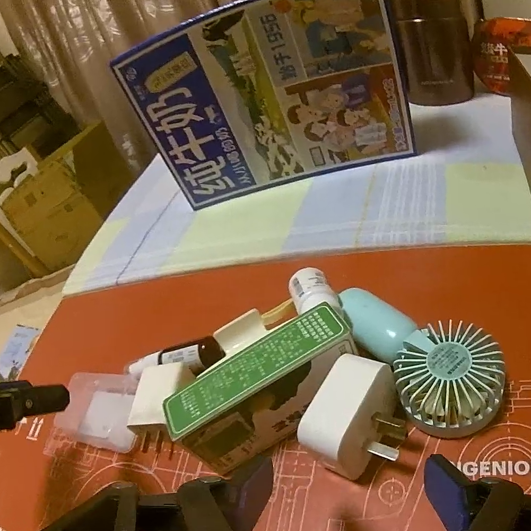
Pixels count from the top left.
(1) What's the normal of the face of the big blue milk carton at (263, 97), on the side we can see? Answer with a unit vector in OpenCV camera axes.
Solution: [-0.10, 0.69, -0.72]
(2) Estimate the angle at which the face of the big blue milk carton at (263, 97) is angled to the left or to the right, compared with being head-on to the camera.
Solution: left by 8 deg
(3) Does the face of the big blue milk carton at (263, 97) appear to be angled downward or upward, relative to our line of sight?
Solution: down
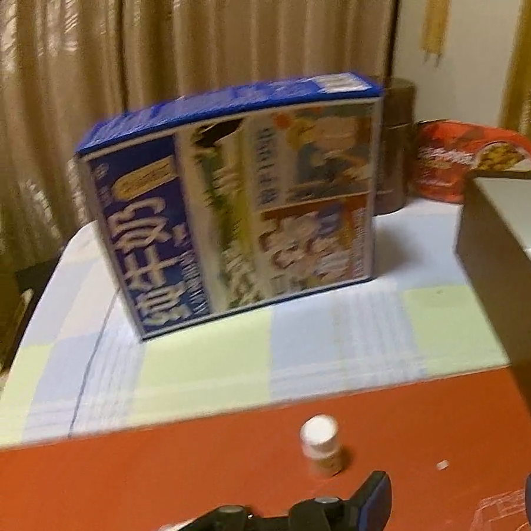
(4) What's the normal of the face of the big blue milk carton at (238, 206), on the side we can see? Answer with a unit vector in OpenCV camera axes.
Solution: [0.17, 0.54, -0.82]
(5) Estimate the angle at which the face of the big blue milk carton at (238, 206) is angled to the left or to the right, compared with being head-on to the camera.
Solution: right by 6 deg
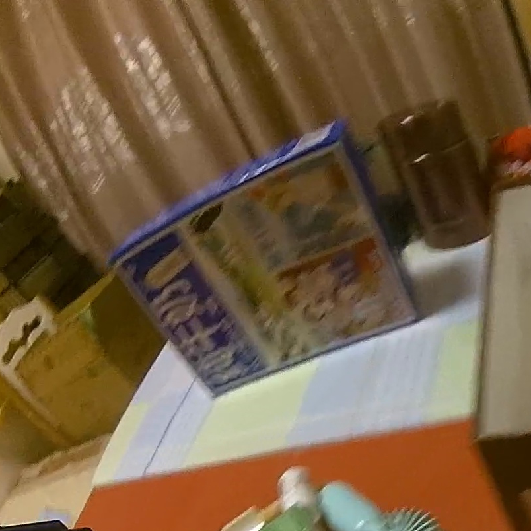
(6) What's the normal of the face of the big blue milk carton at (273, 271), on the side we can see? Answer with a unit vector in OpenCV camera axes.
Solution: [-0.18, 0.45, -0.87]
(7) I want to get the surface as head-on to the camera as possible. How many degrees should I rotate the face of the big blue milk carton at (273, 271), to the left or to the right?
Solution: turn it right by 11 deg
